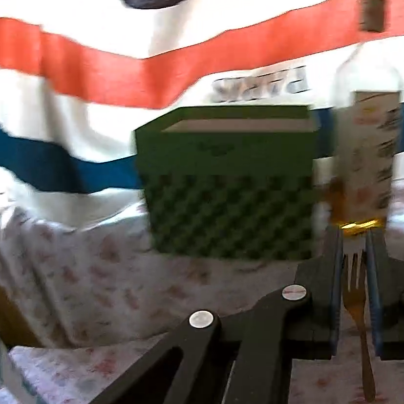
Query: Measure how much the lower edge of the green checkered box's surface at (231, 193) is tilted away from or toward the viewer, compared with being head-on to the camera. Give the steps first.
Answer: Normal (right, down, forward): (-0.29, 0.46, -0.84)
Result: away from the viewer by 27°
